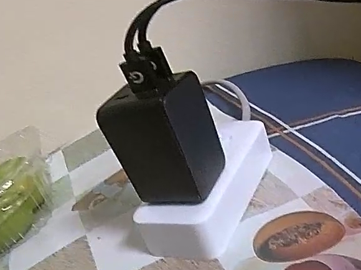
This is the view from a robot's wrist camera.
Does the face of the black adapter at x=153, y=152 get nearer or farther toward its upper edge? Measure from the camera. Nearer.
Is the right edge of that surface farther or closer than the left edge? Closer.
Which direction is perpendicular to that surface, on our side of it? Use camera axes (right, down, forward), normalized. [-0.30, 0.52, -0.80]
